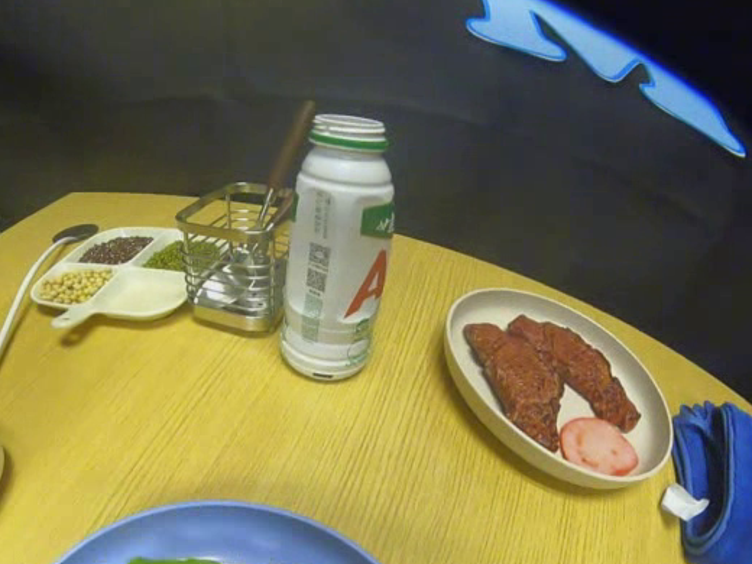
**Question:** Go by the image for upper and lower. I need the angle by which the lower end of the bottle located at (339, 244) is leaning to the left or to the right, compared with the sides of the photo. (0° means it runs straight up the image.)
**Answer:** Left by 8 deg

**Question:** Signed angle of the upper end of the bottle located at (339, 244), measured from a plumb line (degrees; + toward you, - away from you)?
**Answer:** -8

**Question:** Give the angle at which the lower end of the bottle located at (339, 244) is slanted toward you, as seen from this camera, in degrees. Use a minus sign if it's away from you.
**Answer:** -21

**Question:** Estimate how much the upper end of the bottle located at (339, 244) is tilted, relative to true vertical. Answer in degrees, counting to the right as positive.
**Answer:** 3

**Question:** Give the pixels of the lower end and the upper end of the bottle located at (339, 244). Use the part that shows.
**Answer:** (316, 378) and (352, 116)

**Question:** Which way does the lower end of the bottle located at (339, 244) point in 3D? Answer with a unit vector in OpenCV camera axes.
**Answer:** [-0.20, 0.90, 0.39]

